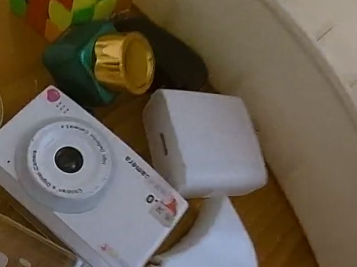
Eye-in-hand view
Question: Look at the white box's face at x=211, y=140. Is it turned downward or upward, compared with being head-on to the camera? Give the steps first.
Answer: Normal (right, down, forward): x=0.47, y=-0.41, z=-0.78
Result: up

